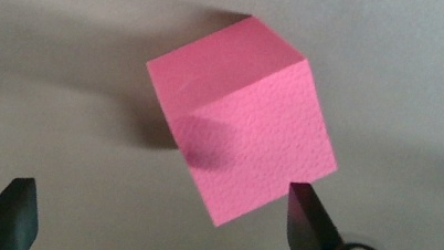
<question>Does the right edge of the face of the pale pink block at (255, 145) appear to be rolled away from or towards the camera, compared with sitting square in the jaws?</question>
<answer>Away</answer>
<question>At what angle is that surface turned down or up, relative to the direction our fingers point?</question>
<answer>Down by 14 degrees</answer>
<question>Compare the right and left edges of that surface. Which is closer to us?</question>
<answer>Left</answer>
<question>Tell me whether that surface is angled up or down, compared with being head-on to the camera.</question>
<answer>Down</answer>
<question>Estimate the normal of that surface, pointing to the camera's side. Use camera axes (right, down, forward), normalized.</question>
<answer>(0.28, 0.49, -0.83)</answer>
